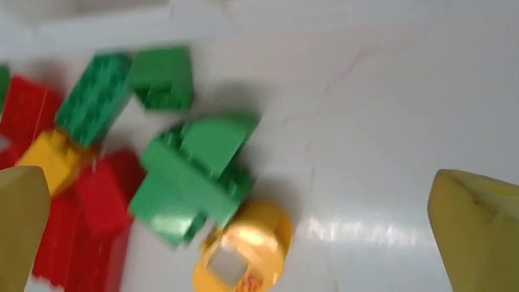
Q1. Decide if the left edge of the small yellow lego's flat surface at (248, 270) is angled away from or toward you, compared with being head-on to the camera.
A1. Away.

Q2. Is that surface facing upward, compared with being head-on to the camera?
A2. No.

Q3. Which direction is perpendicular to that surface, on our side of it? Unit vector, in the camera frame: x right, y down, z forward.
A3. x=-0.26, y=0.36, z=-0.90

